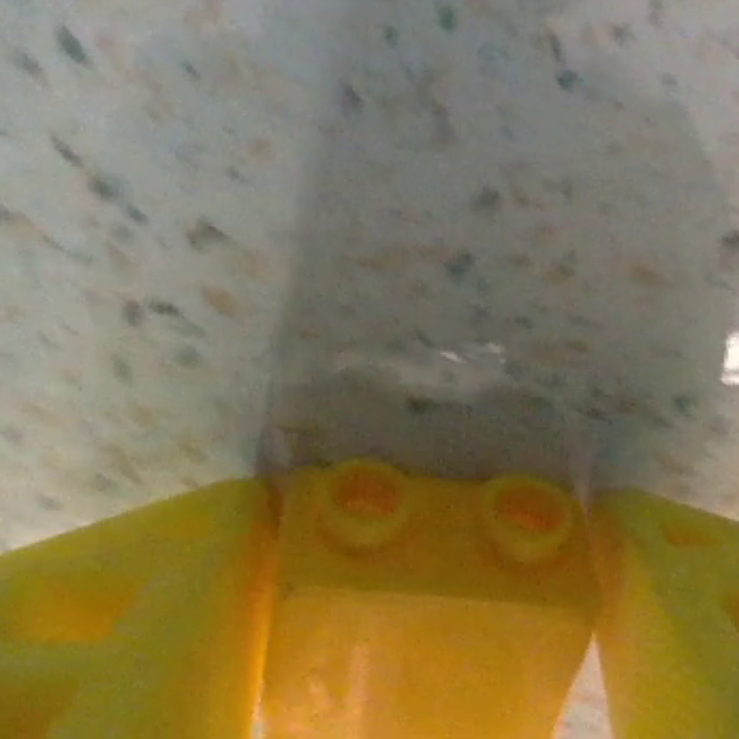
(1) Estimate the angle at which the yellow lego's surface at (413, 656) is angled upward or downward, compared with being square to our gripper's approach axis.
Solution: 0°.
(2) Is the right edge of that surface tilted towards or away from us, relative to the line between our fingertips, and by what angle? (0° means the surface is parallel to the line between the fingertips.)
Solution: Away from us by 2°.
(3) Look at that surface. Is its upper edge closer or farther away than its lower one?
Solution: Closer.
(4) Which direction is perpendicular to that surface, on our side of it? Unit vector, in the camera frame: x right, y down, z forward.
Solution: x=-0.04, y=0.59, z=-0.81
